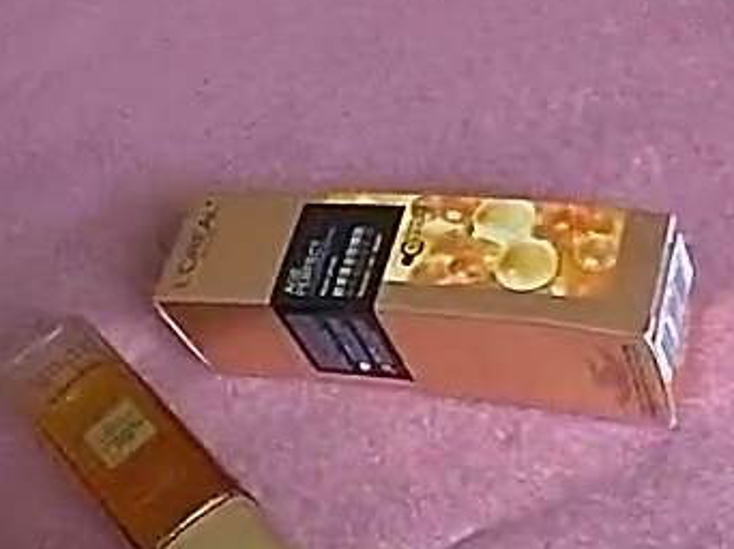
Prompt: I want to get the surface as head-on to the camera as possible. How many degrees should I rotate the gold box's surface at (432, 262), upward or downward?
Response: turn it down by 38°

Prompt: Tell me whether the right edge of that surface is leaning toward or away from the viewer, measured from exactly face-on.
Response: toward

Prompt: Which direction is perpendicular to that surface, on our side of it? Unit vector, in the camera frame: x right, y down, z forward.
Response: x=-0.35, y=-0.57, z=-0.74

